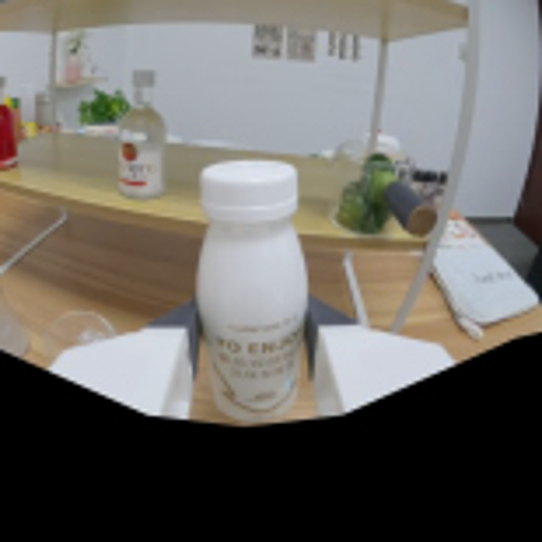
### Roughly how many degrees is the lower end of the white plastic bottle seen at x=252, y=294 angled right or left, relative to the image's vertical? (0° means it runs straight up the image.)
Right by 2°

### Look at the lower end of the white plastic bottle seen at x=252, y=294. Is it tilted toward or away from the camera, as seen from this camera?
Away

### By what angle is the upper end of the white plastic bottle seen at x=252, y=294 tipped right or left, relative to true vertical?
Left by 8°

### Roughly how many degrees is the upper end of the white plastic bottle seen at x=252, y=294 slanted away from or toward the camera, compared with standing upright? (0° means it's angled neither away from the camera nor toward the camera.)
Away by 10°

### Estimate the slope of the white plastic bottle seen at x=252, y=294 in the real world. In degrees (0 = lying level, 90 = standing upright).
77°

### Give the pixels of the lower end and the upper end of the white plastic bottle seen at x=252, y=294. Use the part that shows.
x=255, y=421 and x=247, y=162

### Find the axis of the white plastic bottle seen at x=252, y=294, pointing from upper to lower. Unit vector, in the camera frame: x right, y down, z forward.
[0.01, 0.89, 0.46]

